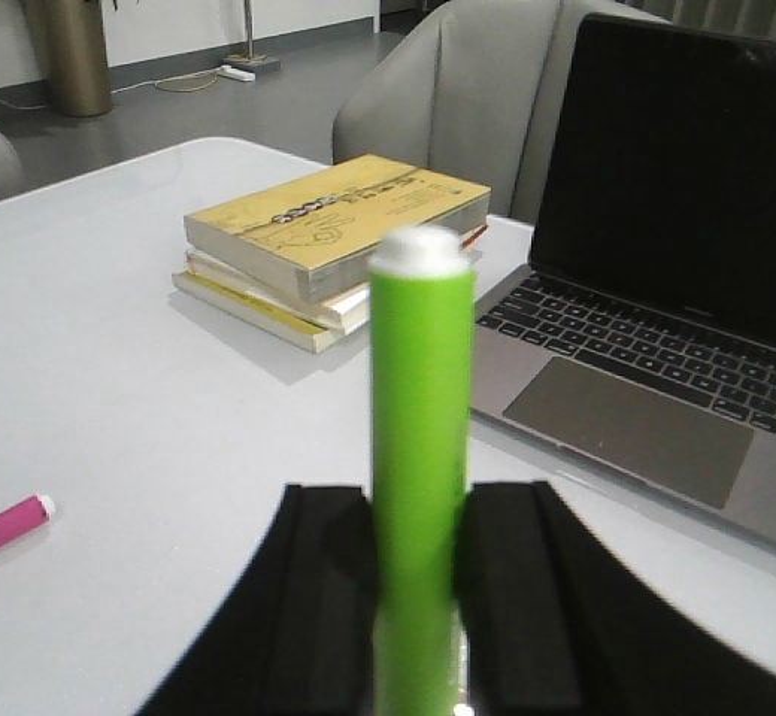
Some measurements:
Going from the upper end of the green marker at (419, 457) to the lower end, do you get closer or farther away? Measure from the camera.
farther away
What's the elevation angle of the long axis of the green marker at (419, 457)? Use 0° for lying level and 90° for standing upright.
76°
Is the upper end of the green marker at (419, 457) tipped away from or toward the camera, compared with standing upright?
away from the camera
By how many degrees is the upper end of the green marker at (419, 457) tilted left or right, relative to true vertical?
2° left
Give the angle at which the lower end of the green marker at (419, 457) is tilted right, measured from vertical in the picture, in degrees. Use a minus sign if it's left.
-1
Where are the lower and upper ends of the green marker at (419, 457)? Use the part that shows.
(416, 715) and (422, 227)
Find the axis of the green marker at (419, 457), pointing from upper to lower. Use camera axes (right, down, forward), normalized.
x=0.00, y=0.94, z=0.35
